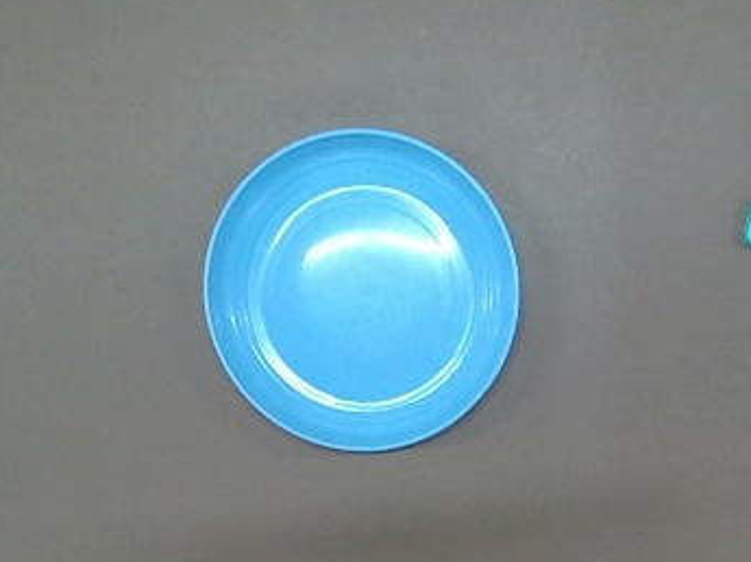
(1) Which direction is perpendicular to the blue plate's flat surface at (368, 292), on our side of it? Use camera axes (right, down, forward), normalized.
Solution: (-0.05, -0.05, -1.00)
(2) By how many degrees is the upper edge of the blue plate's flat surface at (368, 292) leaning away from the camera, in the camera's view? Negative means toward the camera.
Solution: 2
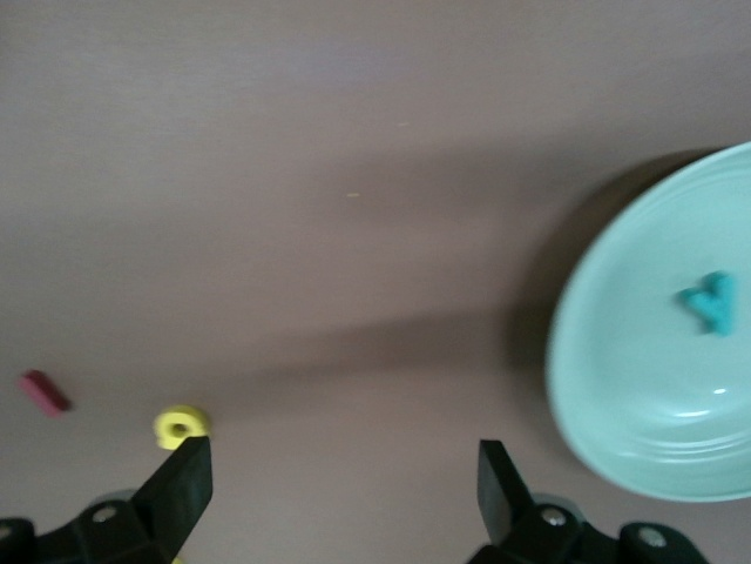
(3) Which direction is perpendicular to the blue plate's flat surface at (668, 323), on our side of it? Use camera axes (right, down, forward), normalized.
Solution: (0.06, 0.34, -0.94)
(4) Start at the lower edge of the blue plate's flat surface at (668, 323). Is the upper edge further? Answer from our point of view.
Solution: No.
